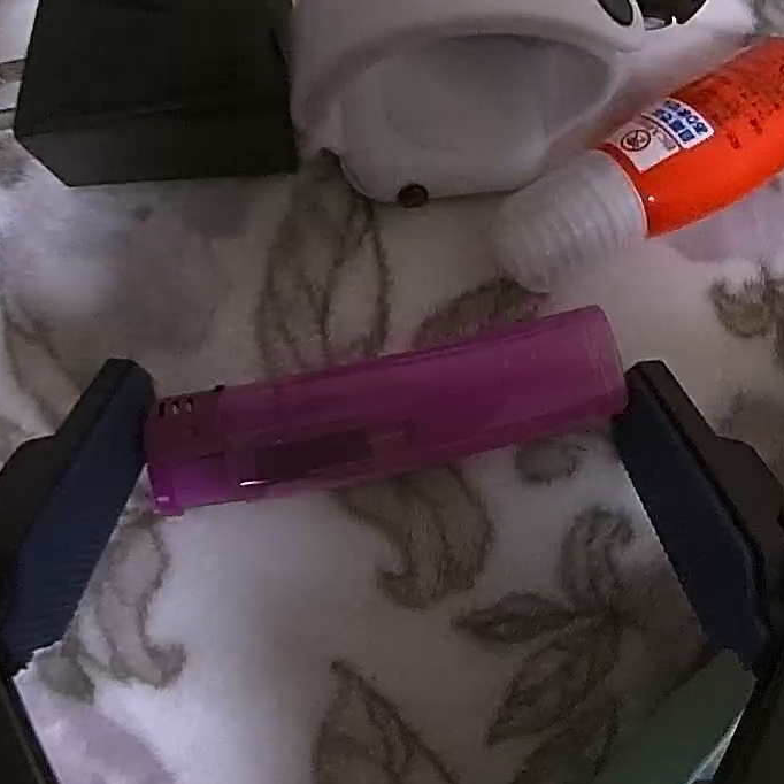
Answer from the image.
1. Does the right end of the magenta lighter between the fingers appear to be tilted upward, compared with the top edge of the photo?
Yes
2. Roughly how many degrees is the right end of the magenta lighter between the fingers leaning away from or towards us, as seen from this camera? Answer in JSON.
{"direction": "towards", "degrees": 1}
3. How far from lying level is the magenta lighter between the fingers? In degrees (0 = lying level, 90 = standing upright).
1 degree
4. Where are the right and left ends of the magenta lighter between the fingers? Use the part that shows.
[618, 354] and [146, 464]
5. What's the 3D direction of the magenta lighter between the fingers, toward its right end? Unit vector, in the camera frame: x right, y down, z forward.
(0.97, -0.23, 0.01)
